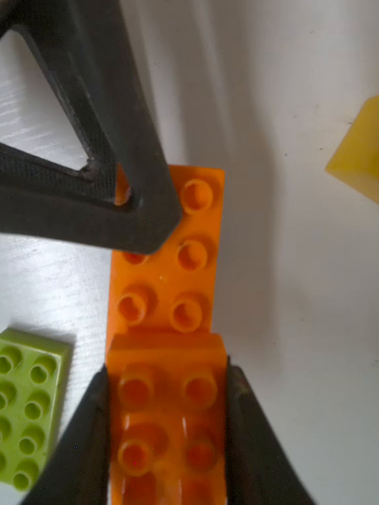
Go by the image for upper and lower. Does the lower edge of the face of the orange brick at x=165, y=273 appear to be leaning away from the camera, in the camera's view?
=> Yes
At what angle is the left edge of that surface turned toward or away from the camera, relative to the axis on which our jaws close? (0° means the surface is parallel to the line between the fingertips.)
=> Toward by 4 deg
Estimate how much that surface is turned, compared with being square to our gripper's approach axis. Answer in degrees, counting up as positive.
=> 28
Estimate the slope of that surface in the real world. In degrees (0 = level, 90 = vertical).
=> 10 deg
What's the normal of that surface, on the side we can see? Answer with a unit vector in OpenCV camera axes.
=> (0.16, 0.12, -0.98)
